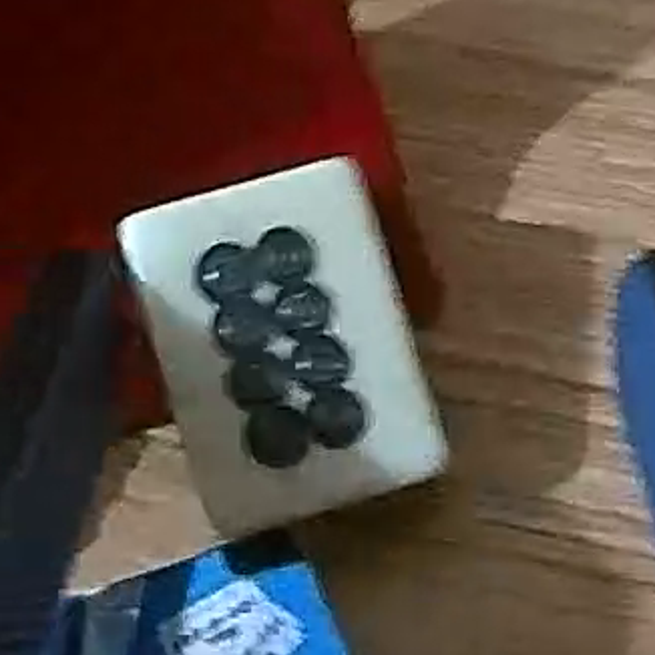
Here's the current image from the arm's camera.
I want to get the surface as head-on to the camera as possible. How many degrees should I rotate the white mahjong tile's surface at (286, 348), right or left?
Turn it 2 degrees left
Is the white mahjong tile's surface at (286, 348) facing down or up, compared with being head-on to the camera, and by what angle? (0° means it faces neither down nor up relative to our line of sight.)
4 degrees down
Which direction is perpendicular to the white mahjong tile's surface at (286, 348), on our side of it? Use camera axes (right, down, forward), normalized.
x=0.06, y=0.05, z=-1.00
